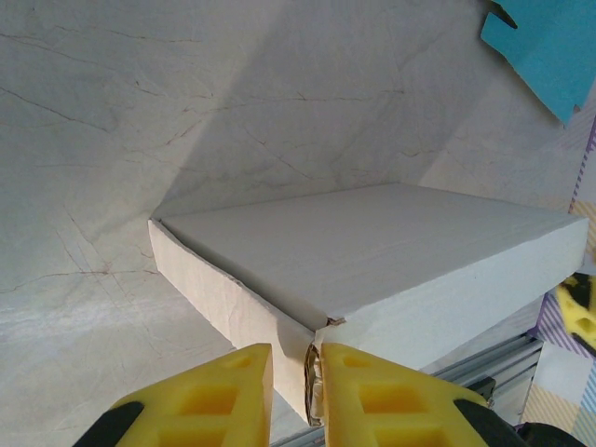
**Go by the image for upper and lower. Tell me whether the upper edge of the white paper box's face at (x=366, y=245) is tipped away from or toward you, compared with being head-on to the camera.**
away

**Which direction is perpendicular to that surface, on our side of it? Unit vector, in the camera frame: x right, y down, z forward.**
(0.00, -0.96, -0.29)

